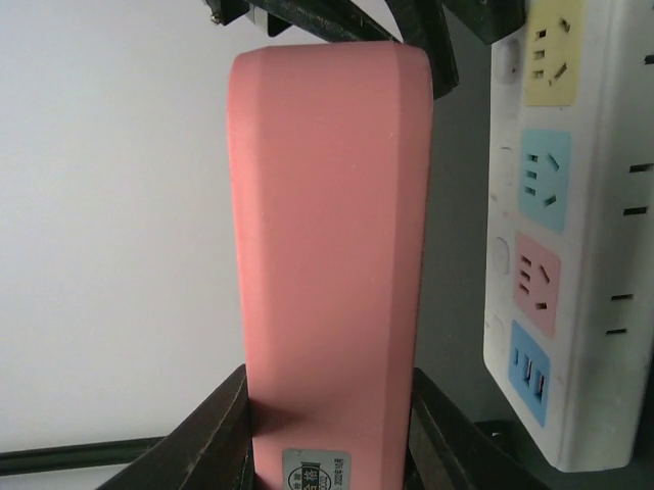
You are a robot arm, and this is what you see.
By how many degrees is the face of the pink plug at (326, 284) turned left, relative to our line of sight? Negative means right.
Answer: 6
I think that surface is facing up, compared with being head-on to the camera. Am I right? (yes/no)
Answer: no
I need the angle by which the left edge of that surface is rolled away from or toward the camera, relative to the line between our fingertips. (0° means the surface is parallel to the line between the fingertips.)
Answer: 5 degrees away
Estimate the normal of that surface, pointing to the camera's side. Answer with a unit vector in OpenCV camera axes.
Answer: x=-0.10, y=0.25, z=-0.96
